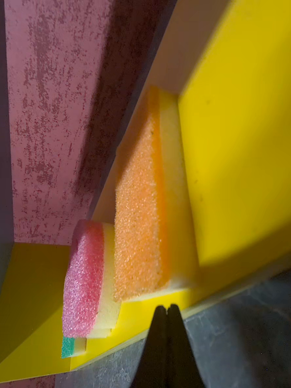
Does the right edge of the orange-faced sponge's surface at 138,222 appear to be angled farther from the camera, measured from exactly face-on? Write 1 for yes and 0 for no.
0
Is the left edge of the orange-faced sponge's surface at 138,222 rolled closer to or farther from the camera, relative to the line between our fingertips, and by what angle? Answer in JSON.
{"direction": "farther", "degrees": 61}
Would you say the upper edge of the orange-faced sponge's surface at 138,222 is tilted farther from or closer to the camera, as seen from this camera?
farther
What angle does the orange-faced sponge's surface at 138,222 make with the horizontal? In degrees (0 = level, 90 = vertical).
2 deg
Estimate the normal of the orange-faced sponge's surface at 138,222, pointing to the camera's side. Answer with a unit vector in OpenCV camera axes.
[-0.91, -0.16, -0.39]
